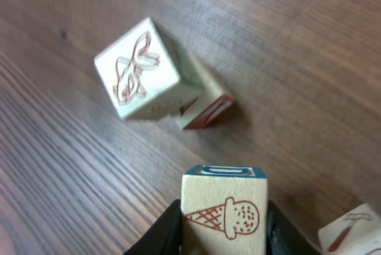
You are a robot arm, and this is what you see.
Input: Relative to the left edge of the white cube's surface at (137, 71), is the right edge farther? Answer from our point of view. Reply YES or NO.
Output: NO
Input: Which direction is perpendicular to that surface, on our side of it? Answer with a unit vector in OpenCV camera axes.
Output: (-0.39, 0.03, -0.92)
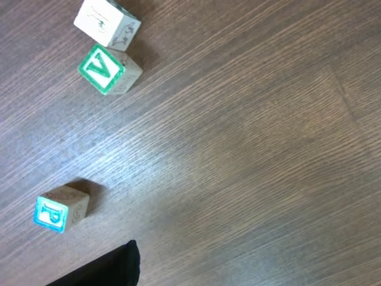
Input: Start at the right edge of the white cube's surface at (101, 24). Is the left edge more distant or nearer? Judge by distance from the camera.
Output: More distant
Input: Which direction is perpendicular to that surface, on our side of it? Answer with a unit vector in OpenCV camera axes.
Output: (-0.29, 0.22, -0.93)
